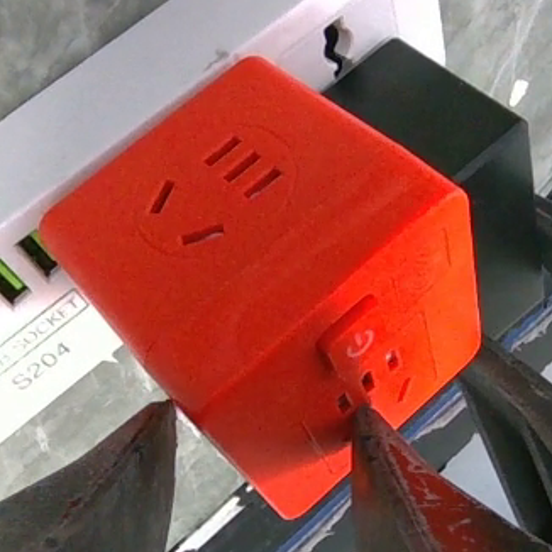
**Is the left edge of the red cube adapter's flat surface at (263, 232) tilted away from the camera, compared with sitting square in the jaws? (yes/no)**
yes

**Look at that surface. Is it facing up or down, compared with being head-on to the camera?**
up

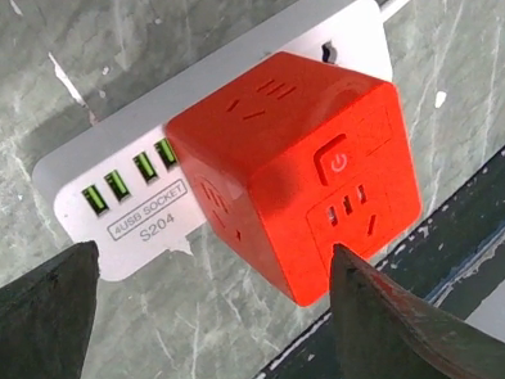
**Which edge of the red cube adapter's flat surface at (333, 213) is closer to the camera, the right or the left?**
left

